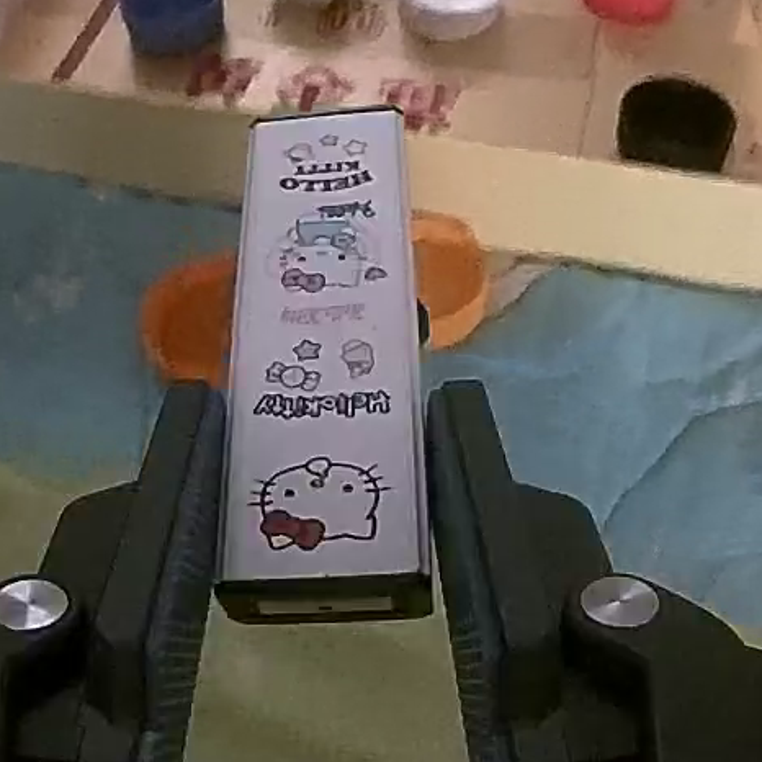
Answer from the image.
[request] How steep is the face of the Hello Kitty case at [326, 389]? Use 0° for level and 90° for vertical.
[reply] 3°.
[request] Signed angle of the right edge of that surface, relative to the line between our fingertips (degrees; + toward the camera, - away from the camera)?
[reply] 5
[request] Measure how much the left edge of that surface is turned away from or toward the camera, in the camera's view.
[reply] 6° away from the camera.
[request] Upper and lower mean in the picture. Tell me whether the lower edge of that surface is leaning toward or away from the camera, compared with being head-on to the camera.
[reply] Toward the camera.
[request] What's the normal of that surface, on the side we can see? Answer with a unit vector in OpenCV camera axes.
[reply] x=-0.05, y=-0.52, z=-0.85
